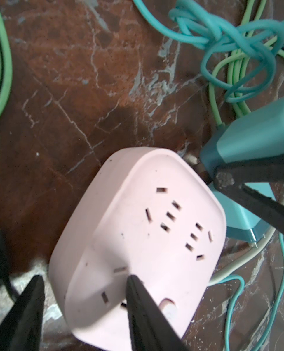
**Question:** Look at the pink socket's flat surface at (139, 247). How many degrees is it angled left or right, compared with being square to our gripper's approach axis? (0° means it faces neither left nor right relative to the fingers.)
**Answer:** right by 26°

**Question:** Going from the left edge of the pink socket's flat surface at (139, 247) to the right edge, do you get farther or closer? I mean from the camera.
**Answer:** farther

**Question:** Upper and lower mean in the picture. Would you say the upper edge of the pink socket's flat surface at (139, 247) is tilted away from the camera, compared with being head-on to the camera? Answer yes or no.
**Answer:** no

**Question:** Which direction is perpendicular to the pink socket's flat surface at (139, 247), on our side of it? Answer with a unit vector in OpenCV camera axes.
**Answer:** x=0.66, y=0.12, z=-0.75

